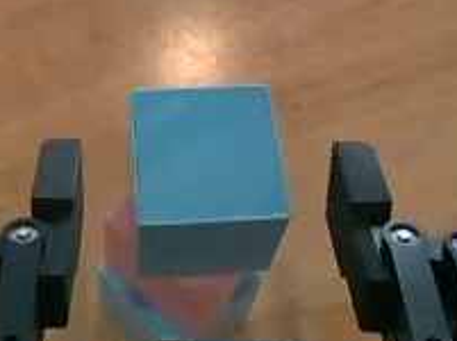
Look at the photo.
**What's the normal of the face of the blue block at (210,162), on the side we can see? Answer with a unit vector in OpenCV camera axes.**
x=0.07, y=-0.49, z=-0.87

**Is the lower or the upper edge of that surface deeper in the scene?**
The upper edge.

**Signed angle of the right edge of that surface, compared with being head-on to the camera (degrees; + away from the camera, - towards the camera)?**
3

